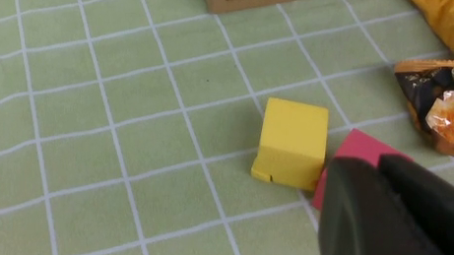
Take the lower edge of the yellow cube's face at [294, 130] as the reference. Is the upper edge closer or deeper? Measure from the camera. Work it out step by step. Normal (right, down, forward): (0.07, -0.55, -0.83)
Result: deeper
